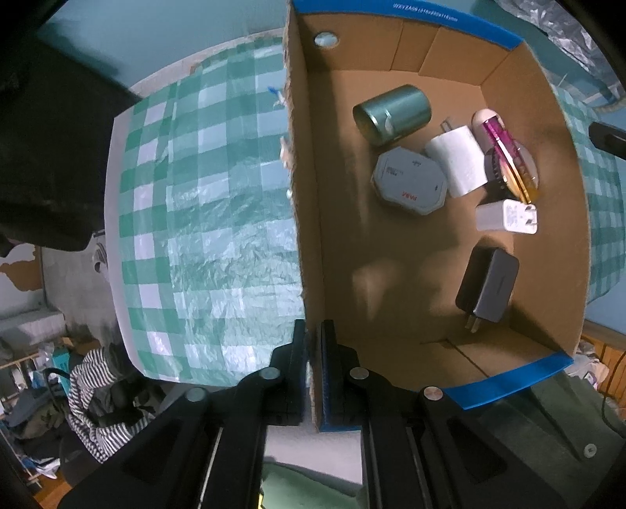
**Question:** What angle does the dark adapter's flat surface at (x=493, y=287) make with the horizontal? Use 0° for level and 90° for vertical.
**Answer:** 1°

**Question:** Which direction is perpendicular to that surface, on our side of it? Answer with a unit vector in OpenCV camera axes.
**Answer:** [-0.09, 0.04, -0.99]

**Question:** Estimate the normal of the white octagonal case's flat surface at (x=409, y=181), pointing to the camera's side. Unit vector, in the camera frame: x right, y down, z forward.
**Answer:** [-0.08, 0.04, -1.00]

